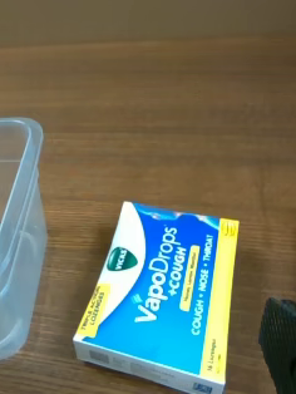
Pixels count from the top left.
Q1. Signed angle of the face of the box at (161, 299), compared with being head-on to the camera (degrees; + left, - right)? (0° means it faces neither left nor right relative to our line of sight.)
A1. -2

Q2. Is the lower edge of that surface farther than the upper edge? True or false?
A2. false

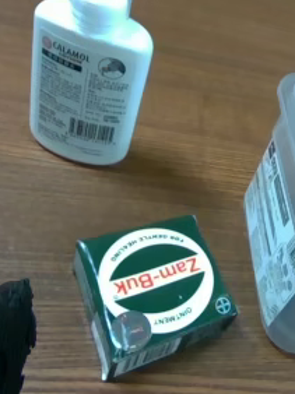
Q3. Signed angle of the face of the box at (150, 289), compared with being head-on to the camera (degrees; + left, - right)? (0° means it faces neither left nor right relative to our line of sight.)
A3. -8

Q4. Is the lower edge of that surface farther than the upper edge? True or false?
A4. false

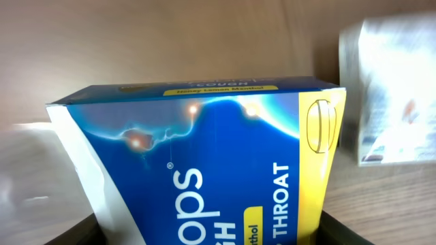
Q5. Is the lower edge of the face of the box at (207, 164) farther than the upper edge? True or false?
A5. true

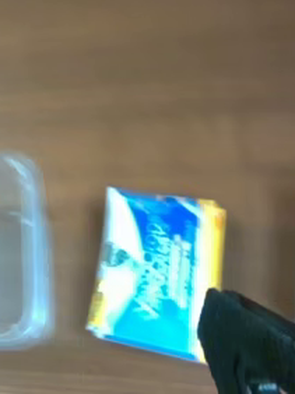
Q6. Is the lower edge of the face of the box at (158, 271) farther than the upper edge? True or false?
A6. false

